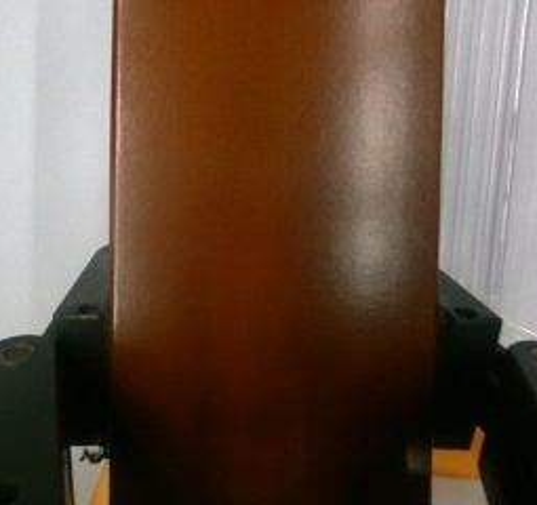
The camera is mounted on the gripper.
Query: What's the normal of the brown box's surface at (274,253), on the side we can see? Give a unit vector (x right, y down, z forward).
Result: x=0.10, y=0.09, z=-0.99
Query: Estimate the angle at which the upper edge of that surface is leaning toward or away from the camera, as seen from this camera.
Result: 5 deg toward.
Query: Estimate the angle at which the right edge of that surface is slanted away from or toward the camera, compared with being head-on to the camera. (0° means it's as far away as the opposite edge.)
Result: 7 deg away.
